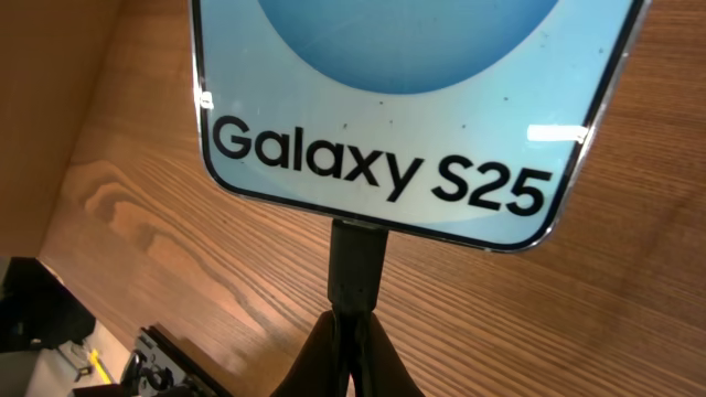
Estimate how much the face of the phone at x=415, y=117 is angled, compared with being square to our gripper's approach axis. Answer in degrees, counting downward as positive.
-3
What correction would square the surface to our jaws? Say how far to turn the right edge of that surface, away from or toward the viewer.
turn it 15 degrees away from the viewer
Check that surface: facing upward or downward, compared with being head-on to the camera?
down
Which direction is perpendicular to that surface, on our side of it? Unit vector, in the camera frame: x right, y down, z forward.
[-0.25, 0.35, -0.90]
